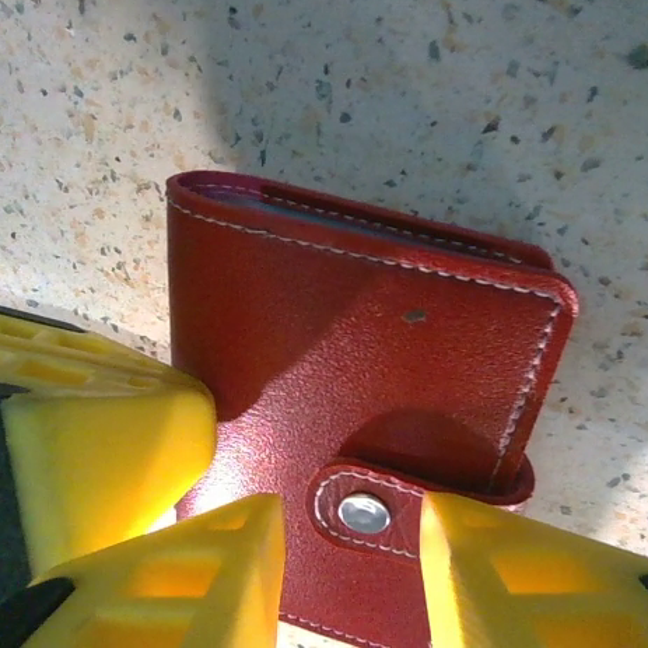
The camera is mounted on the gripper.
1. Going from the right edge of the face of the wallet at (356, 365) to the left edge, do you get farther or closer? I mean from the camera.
Farther.
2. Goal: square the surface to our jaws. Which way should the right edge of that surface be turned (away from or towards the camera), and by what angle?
Turn it away from the camera by 15°.
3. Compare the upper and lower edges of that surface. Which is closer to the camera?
The upper edge.
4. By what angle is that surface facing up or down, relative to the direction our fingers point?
Up by 2°.
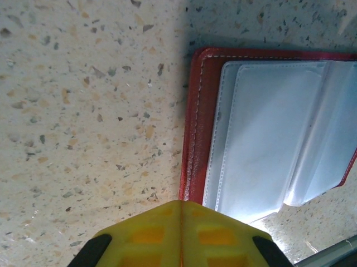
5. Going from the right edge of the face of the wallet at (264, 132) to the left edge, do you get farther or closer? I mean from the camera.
Closer.
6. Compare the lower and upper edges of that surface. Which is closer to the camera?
The upper edge.
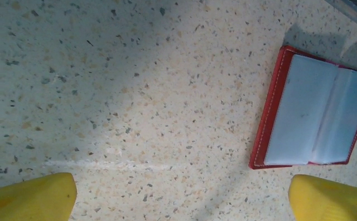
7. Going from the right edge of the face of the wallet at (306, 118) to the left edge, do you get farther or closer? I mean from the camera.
Closer.
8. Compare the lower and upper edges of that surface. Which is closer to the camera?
The upper edge.
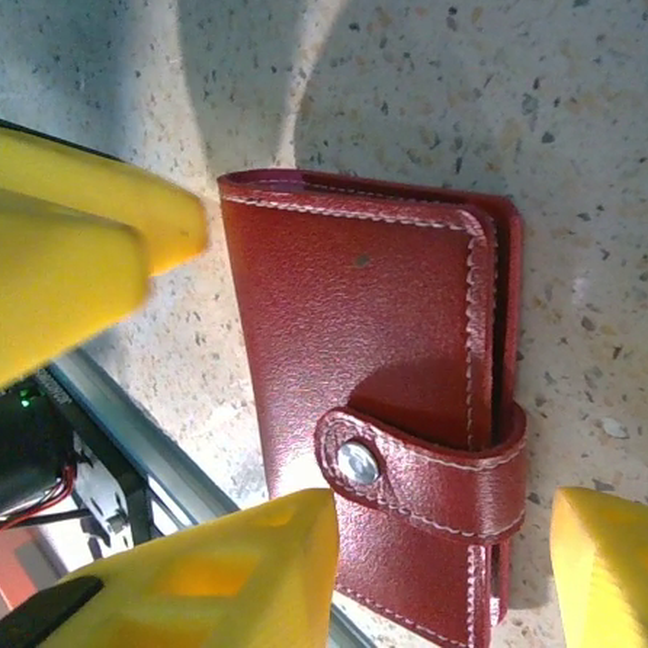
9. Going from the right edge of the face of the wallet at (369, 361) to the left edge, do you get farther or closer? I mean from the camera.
Farther.
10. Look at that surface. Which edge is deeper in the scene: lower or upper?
The lower edge.
